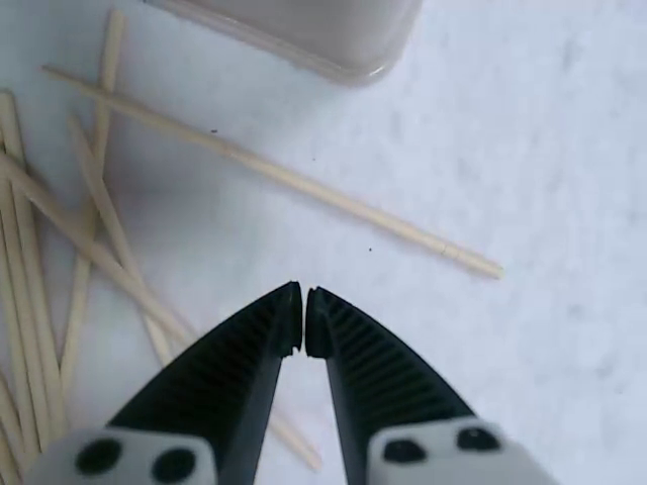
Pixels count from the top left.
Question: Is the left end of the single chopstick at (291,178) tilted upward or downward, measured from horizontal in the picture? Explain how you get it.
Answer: Ends: left (43,68); right (504,273)
Result: Up.

